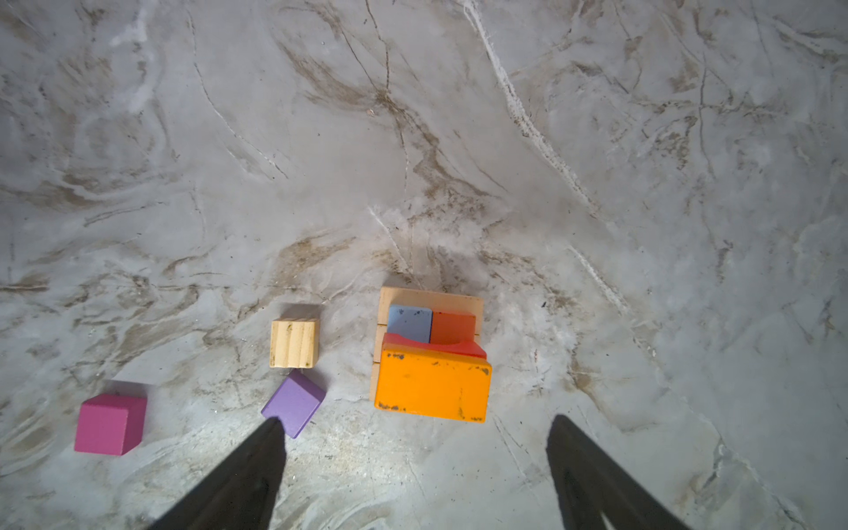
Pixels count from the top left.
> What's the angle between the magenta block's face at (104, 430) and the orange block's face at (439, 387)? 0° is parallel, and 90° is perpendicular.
1°
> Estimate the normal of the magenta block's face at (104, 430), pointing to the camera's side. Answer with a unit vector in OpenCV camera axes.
[0.08, -0.02, -1.00]
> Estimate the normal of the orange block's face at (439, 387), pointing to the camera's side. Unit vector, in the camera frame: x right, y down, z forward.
[0.09, -0.02, -1.00]
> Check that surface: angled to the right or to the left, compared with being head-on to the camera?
Right
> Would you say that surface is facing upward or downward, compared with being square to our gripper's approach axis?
Up
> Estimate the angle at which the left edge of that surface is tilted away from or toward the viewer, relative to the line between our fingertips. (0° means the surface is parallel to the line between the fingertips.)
4° toward
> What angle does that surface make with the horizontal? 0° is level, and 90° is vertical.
1°
